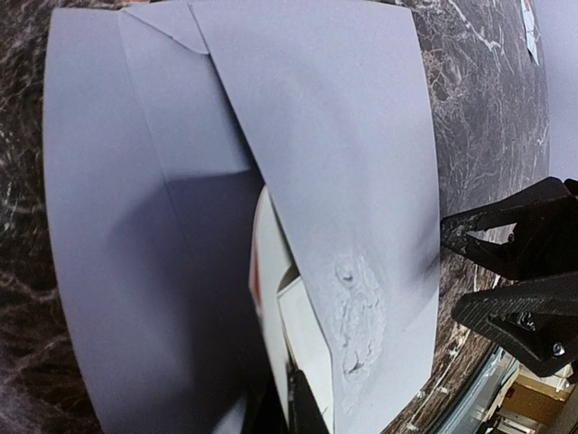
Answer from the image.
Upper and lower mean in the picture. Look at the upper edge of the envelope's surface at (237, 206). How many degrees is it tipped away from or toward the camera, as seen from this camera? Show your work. Normal (right, down, forward): [0.59, 0.16, -0.79]
Result: toward the camera by 8 degrees
